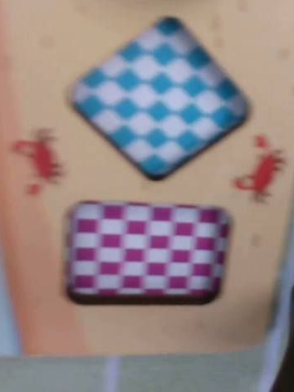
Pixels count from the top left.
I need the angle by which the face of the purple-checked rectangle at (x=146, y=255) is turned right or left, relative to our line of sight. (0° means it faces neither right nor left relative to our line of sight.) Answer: right by 1°
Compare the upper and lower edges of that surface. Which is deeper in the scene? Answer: lower
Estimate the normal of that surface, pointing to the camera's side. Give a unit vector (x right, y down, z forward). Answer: [0.01, 0.35, -0.94]
